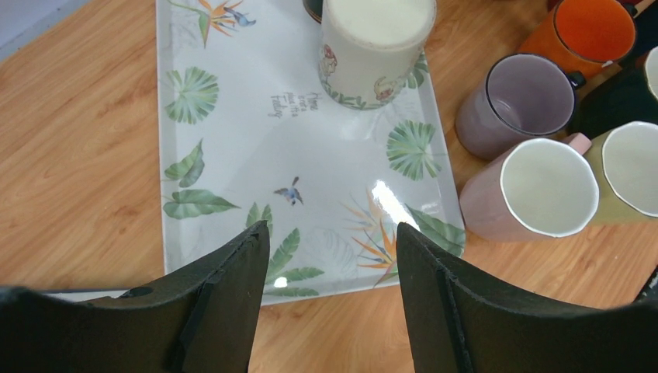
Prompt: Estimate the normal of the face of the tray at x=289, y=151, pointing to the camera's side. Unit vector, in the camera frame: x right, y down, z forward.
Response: x=0.04, y=-0.23, z=-0.97

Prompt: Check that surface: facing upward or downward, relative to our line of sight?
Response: up

